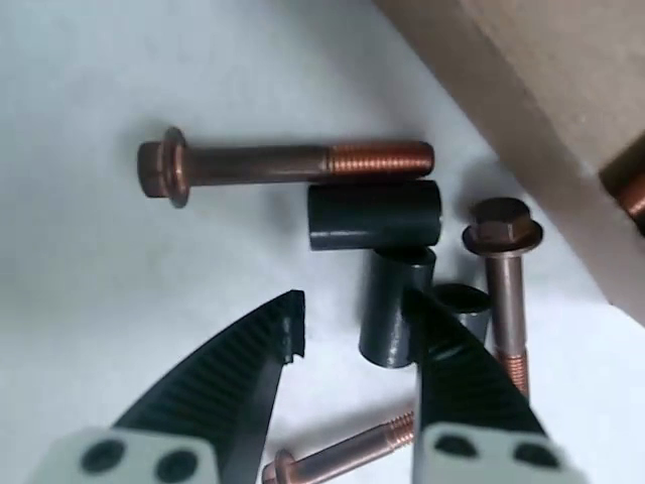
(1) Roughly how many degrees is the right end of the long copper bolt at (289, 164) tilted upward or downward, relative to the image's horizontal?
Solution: Up by 2°
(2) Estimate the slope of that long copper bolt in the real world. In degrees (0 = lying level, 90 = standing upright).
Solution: 4°
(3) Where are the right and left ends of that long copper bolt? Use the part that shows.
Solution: (433, 159) and (137, 169)
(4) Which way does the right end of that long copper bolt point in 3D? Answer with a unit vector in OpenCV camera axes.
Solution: x=1.00, y=-0.04, z=0.03
